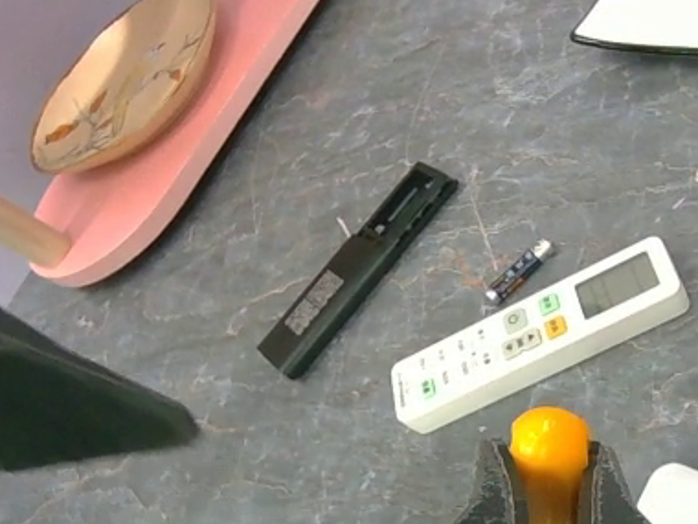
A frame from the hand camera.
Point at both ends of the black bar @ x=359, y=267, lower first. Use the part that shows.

x=275, y=368 and x=442, y=168

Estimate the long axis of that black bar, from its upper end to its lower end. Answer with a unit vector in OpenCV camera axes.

x=-0.63, y=0.77, z=-0.12

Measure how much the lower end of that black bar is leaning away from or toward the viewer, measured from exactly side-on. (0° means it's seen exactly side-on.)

toward by 7 degrees

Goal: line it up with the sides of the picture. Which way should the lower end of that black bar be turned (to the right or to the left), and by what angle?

turn it right by 40 degrees

